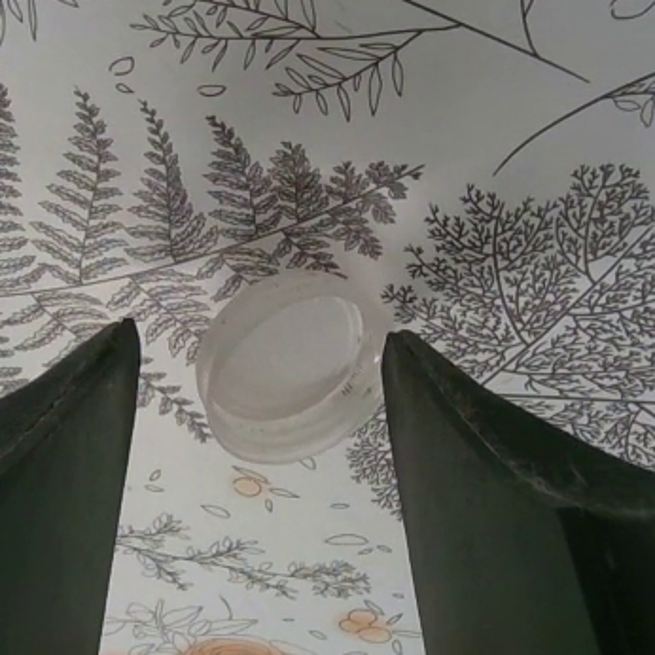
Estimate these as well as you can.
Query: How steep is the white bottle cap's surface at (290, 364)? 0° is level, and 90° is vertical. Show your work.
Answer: Normal (right, down, forward): [-0.06, 0.59, -0.81]
Up: [-0.07, 0.62, -0.78]
Result: 3 degrees
